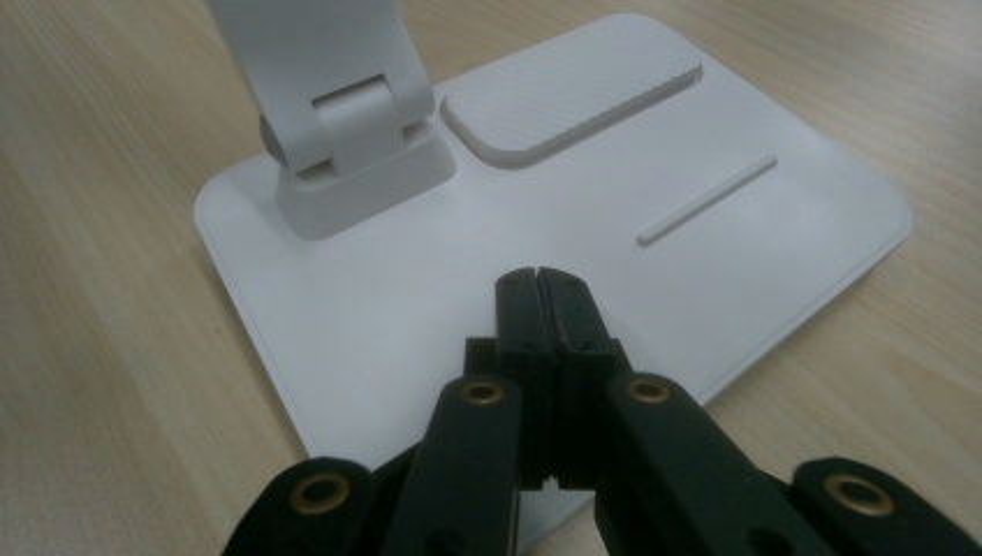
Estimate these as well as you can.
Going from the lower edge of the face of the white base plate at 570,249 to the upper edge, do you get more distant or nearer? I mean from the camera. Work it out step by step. Normal (right, down, forward): x=0.03, y=-0.51, z=-0.86
Result: more distant
